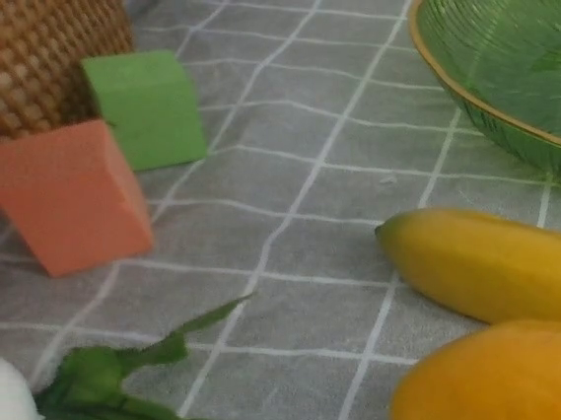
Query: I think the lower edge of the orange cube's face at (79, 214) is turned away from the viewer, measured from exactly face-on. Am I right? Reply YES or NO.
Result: YES
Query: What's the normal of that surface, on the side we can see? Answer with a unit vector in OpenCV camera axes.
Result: (0.31, 0.54, -0.78)
